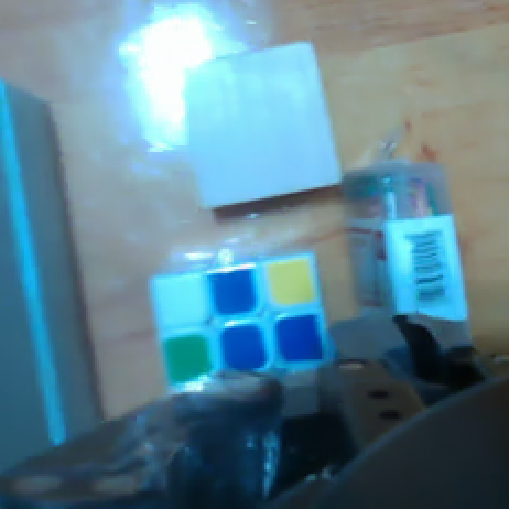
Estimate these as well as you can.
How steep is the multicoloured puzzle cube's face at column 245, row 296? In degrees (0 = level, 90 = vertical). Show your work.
Normal (right, down, forward): (0.01, 0.07, -1.00)
Up: (0.01, 0.07, -1.00)
Result: 0 deg

